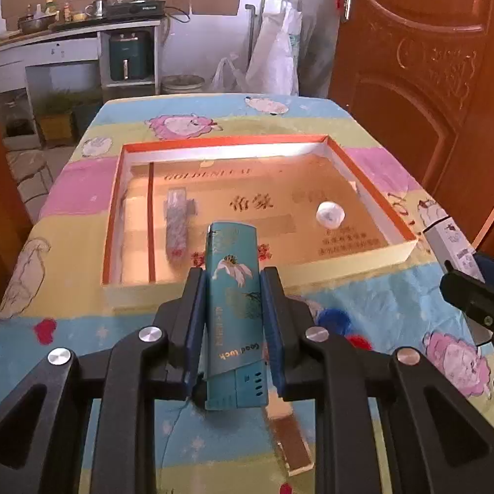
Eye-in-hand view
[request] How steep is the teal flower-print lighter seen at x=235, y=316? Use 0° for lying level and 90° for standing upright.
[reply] 18°
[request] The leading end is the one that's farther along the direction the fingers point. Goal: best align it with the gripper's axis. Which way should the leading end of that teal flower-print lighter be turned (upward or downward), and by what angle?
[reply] turn it 41° downward
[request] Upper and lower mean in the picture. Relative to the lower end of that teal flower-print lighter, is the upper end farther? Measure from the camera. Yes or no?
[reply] yes
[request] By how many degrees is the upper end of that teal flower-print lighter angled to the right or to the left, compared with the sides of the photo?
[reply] 1° to the left
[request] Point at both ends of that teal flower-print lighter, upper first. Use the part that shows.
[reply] x=233, y=221 and x=238, y=410
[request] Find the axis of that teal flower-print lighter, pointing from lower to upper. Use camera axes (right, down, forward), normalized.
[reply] (-0.04, -0.91, 0.41)
